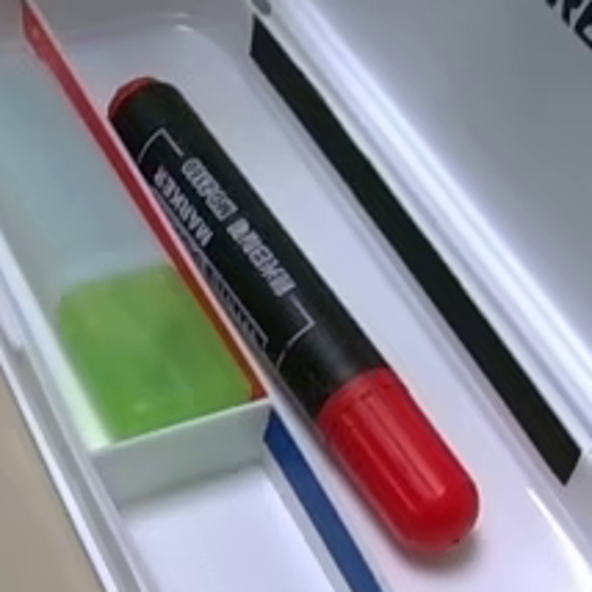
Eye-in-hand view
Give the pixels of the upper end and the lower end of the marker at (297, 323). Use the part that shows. (124, 86) and (457, 543)
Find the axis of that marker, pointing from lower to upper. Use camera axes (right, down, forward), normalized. x=-0.51, y=-0.66, z=0.56
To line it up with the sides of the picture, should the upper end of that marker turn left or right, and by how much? turn it 36 deg right
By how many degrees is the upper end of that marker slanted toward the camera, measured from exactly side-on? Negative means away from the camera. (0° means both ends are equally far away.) -35
